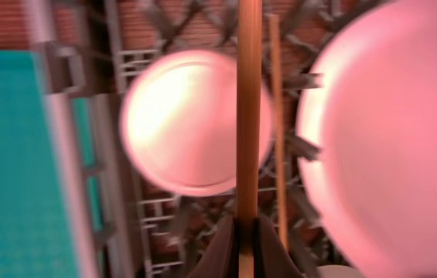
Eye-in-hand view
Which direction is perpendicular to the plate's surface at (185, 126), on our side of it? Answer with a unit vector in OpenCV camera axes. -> [0.00, 0.18, -0.98]
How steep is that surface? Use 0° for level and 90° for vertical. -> 2°.
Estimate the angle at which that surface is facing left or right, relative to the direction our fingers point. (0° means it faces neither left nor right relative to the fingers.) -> 7° right.
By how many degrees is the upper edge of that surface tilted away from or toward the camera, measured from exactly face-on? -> 8° toward.
